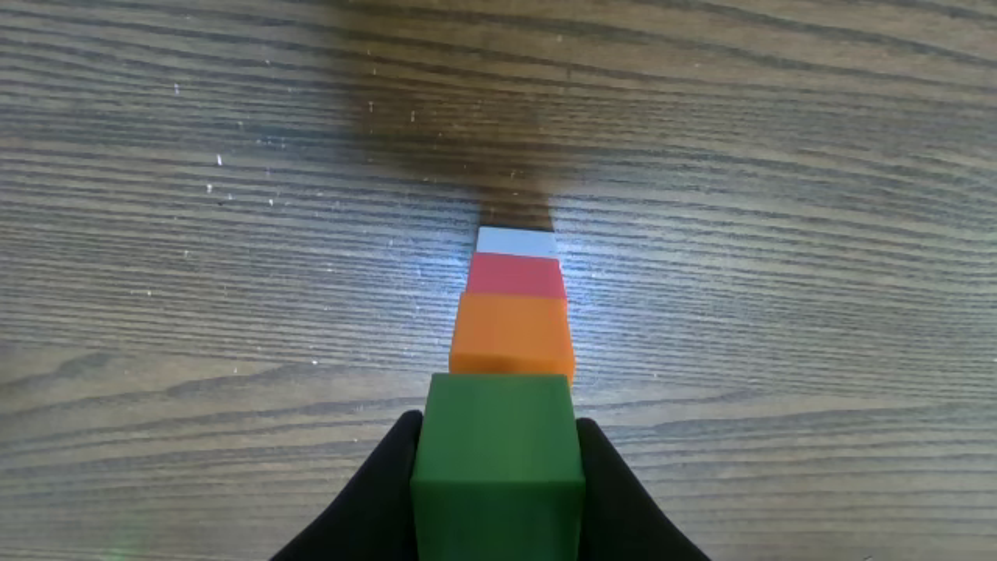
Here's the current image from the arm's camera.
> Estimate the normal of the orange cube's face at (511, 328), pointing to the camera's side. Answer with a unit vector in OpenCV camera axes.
[0.05, -0.85, -0.52]
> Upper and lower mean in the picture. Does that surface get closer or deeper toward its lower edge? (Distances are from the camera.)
Closer.
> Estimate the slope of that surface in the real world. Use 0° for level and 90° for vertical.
84 deg.
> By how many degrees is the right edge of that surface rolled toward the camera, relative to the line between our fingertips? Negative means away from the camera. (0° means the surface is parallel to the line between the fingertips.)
-2
